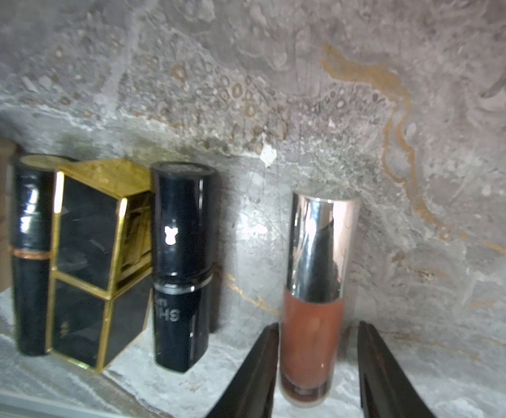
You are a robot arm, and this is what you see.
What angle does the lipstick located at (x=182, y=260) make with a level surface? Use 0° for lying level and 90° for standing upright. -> 2 degrees.
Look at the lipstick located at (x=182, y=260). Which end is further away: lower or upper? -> Lower.
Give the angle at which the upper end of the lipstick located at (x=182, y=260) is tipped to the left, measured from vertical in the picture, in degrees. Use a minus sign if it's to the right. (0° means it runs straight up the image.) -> -3
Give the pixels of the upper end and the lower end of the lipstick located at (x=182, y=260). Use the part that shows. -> (x=187, y=162) and (x=177, y=373)
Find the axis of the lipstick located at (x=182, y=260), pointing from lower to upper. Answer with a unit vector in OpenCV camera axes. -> x=0.12, y=-0.94, z=-0.31
